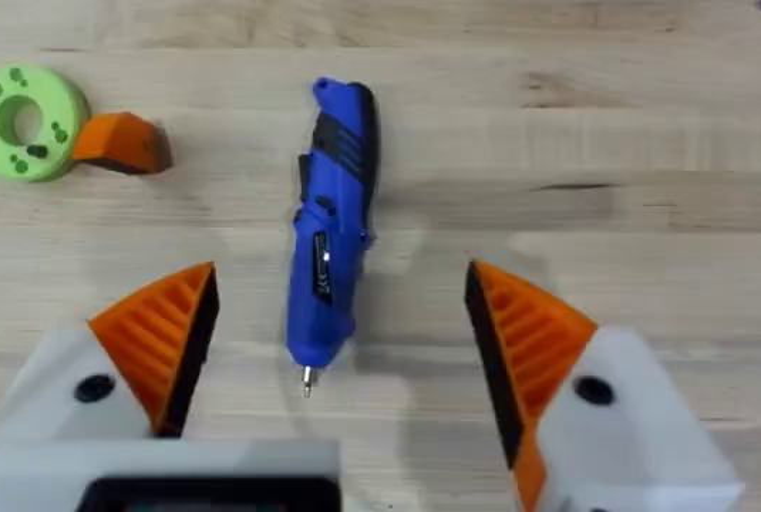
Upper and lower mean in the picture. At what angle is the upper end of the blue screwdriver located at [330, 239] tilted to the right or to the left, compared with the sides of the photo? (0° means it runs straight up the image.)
right by 9°
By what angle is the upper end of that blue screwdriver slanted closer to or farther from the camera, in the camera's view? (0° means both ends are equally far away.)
farther by 2°
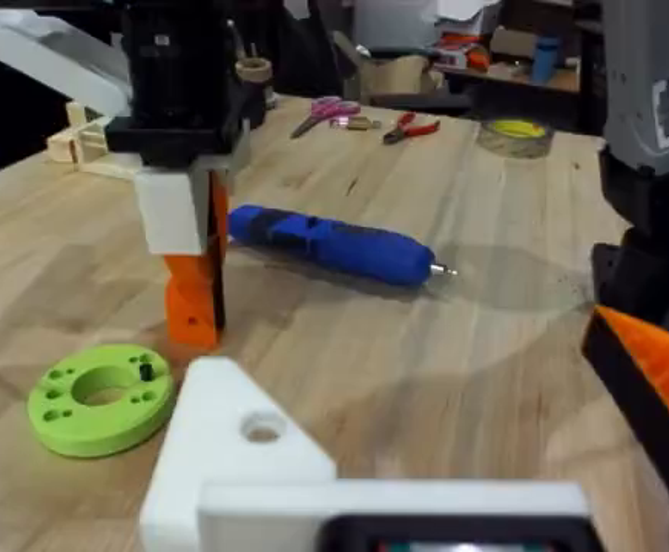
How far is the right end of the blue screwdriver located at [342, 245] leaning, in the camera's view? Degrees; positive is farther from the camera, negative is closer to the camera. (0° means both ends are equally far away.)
-22
